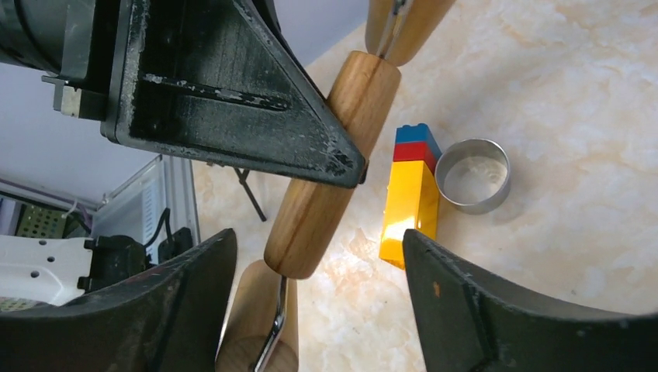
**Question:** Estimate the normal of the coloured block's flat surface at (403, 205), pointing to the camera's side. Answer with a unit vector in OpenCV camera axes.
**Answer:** [-0.49, -0.38, -0.79]

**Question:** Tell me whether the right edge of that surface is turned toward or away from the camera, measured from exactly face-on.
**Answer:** Toward the camera.

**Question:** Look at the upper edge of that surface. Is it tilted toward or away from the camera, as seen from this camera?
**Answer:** Away from the camera.

